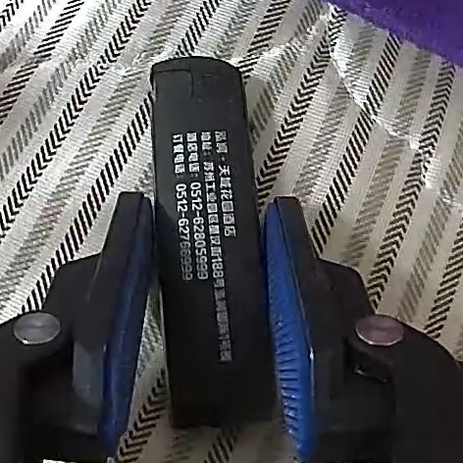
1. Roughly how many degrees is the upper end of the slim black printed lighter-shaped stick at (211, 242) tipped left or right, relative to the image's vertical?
6 degrees left.
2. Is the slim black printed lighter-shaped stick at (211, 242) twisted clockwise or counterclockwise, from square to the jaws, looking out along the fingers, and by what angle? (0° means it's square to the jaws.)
7 degrees counterclockwise.
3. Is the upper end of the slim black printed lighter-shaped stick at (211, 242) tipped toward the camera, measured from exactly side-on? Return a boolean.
False
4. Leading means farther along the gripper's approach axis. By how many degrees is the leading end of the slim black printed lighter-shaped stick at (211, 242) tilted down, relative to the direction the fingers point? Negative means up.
-46
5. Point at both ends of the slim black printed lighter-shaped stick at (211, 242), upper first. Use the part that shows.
(193, 56) and (229, 426)
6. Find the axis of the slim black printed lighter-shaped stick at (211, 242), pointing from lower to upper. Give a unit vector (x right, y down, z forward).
x=-0.11, y=-0.97, z=0.22
